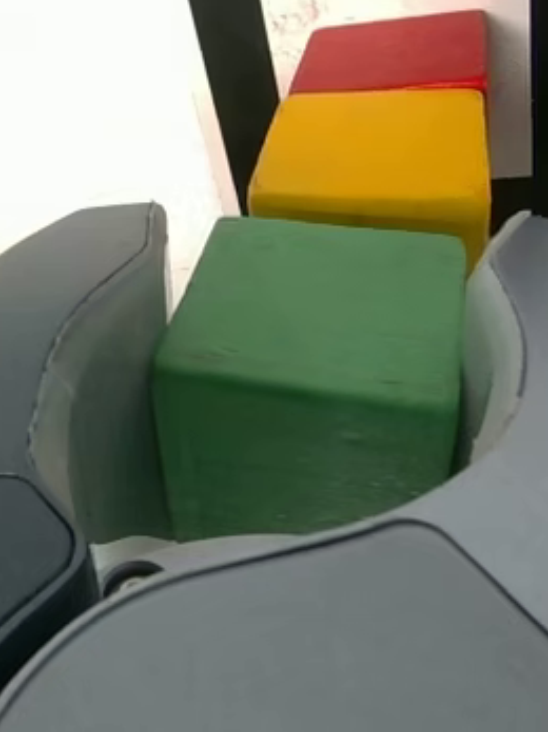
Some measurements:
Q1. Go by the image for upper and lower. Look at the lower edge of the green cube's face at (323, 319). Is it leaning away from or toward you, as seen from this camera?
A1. Toward.

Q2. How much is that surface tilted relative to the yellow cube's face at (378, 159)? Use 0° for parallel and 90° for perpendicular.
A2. 5 degrees.

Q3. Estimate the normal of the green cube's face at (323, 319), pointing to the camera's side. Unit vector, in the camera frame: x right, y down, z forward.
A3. x=-0.02, y=-0.68, z=-0.73

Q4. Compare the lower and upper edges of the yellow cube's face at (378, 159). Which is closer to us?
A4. Lower.

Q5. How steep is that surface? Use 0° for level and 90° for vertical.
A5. 88 degrees.

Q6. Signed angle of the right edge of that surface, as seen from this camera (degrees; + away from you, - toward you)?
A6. -5

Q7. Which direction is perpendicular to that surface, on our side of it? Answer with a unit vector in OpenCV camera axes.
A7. x=-0.10, y=-0.71, z=-0.70

